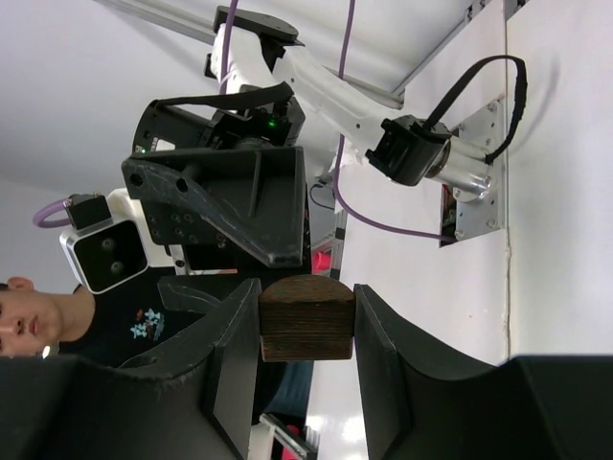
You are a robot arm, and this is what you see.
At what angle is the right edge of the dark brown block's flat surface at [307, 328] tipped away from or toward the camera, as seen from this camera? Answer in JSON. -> {"direction": "none", "degrees": 0}
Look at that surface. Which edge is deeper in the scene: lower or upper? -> the lower edge
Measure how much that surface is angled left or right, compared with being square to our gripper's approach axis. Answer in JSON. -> {"direction": "none", "degrees": 0}
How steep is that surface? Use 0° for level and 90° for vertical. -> 80°
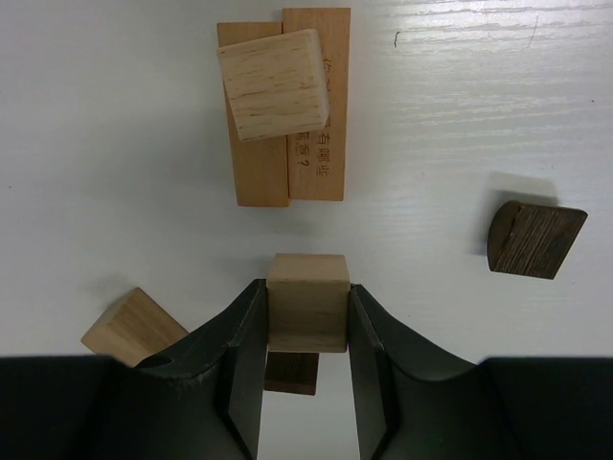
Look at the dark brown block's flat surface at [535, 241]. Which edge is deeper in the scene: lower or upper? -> the lower edge
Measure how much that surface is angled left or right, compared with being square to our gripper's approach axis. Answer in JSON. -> {"direction": "left", "degrees": 7}
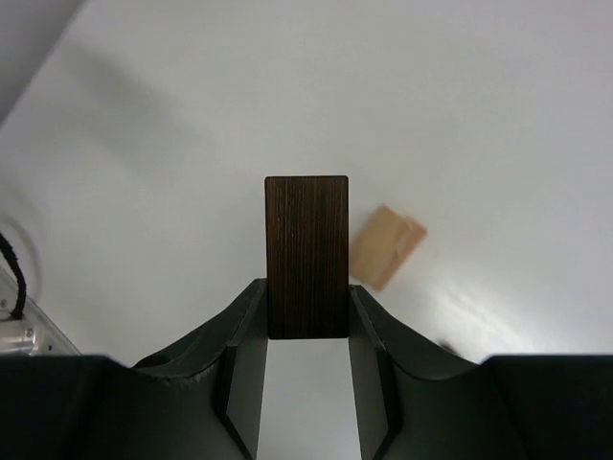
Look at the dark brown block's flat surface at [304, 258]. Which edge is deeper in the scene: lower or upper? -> the lower edge
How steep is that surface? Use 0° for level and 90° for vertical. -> 23°
